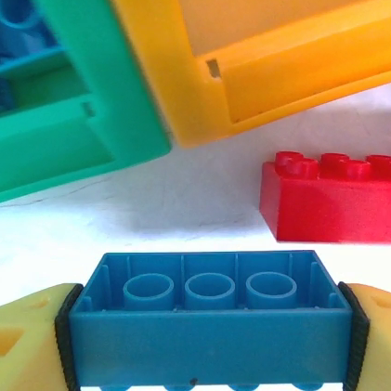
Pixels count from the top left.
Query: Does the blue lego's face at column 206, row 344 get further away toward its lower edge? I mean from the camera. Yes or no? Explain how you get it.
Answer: Normal (right, down, forward): x=-0.04, y=0.24, z=-0.97
Result: Yes
